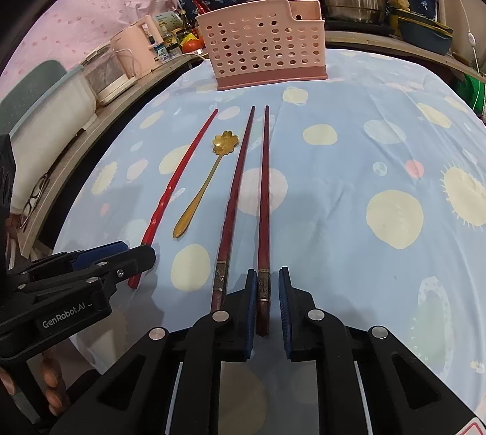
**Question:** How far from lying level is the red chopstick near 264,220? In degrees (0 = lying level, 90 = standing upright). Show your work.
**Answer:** Ends: lower 263,336; upper 266,105
Axis, upper to lower (right, down, forward): (-0.07, 0.84, -0.54)
Up: (-0.28, -0.52, -0.81)
Result: 1°

